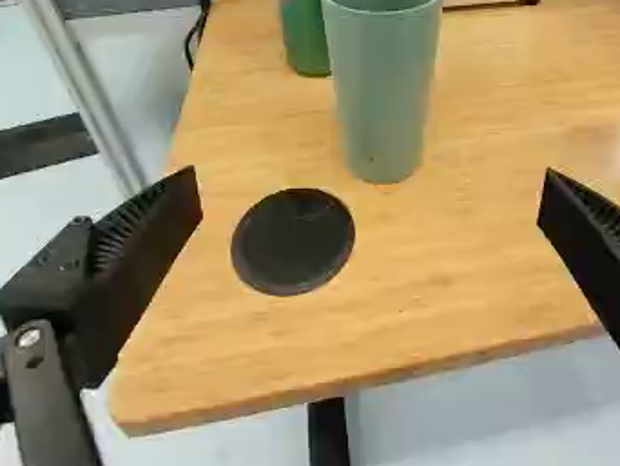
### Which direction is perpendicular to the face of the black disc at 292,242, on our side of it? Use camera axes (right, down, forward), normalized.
x=-0.13, y=-0.58, z=-0.80

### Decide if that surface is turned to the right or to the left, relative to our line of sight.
To the left

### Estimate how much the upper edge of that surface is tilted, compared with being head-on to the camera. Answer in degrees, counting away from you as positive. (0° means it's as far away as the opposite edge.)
35

